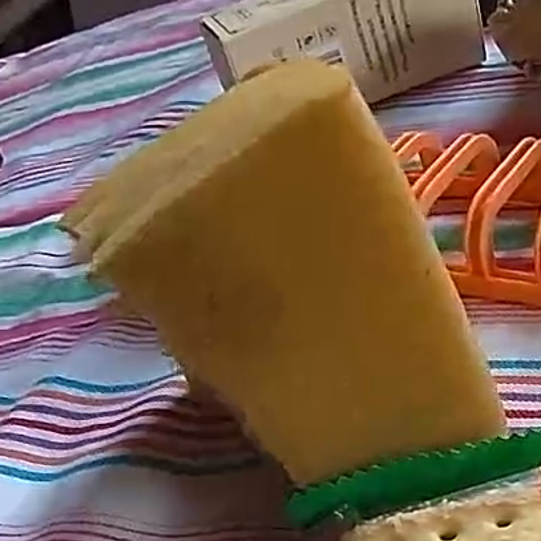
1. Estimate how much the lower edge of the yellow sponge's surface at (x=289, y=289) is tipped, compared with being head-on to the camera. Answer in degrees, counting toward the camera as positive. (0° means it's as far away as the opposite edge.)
-12
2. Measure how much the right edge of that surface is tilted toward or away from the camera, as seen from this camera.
Away by 5°.
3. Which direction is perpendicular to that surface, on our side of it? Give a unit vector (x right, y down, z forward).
x=0.06, y=0.19, z=-0.98
